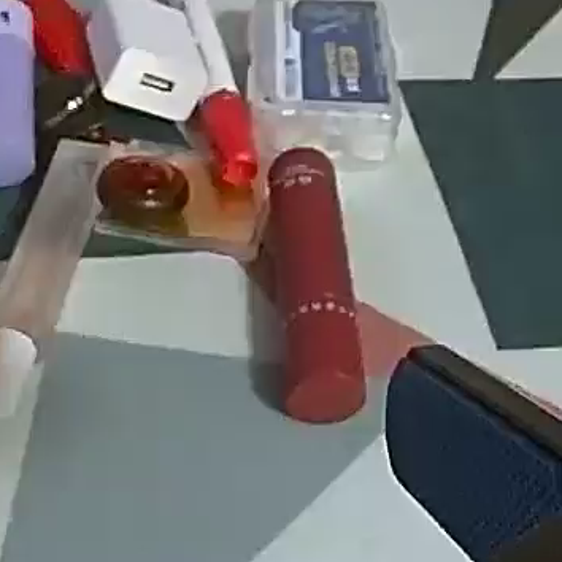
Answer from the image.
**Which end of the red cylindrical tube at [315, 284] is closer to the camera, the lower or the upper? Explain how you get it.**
Ends: upper [294, 148]; lower [333, 421]
Axis, lower to upper (right, down, forward): x=-0.09, y=-0.73, z=0.68
Result: The lower end

